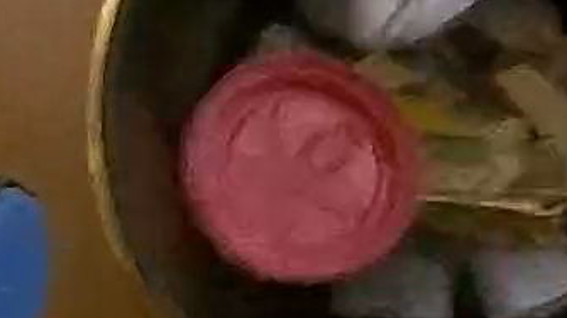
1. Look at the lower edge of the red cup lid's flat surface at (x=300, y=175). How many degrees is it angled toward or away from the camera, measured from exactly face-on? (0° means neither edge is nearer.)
0 degrees
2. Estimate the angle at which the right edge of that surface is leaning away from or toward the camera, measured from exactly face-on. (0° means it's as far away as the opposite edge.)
4 degrees away
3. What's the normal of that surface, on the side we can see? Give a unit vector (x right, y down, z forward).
x=0.05, y=-0.01, z=-1.00
